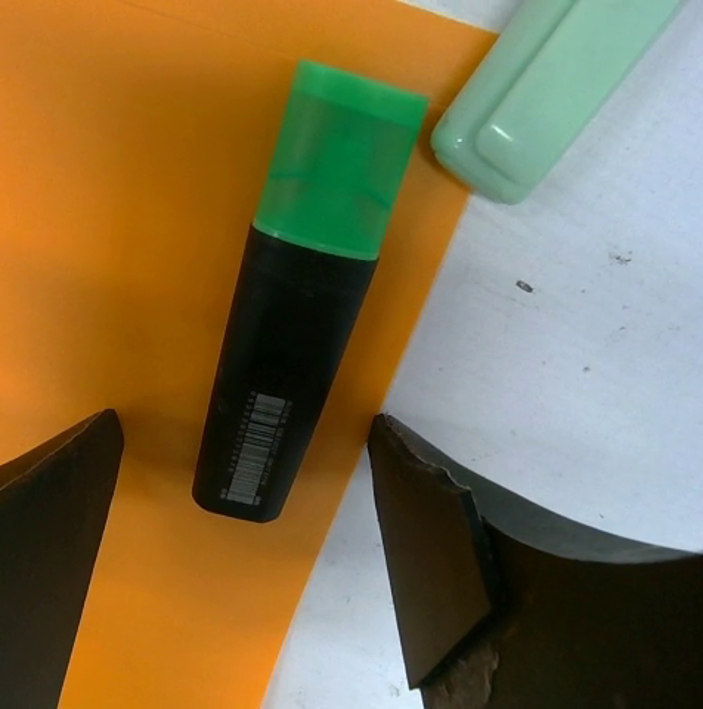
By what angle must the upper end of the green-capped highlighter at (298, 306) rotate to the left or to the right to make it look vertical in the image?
turn it 17° left
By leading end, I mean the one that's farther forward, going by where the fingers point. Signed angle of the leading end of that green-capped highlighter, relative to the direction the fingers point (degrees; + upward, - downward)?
63
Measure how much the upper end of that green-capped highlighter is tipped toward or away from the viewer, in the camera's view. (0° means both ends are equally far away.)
19° toward
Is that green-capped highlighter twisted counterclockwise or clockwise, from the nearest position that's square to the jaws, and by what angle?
17° CW
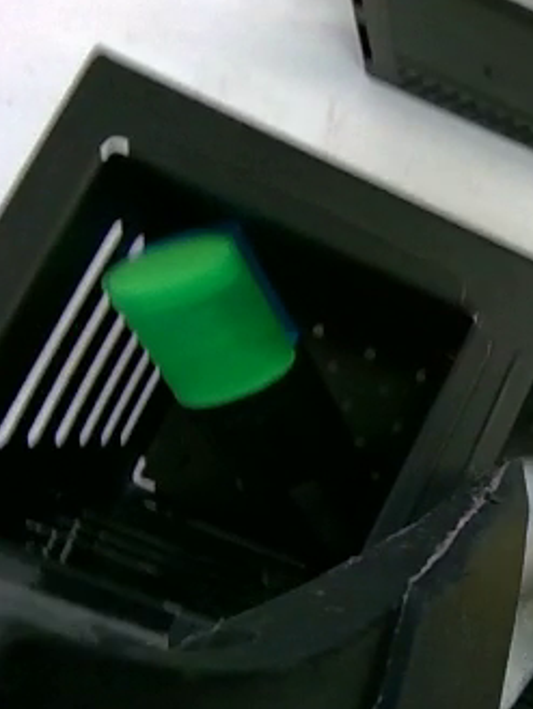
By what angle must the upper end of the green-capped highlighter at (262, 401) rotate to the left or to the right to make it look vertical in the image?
turn it 33° right
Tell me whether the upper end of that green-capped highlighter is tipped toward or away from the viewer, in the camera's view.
toward
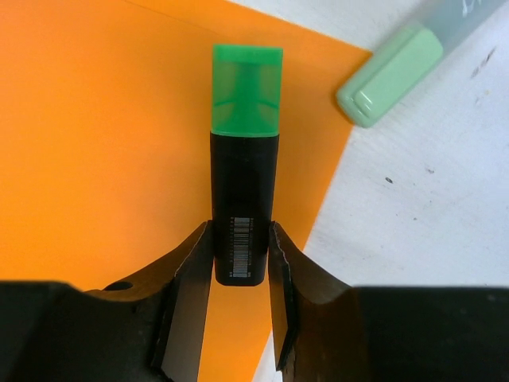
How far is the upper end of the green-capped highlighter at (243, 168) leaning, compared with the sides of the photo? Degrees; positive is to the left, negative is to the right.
-3
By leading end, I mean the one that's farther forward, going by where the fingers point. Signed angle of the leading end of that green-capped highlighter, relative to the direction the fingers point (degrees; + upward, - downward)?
64
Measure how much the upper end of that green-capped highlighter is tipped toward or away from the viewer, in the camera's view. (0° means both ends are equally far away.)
23° toward
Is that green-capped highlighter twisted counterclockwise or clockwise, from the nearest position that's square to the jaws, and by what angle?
4° CW
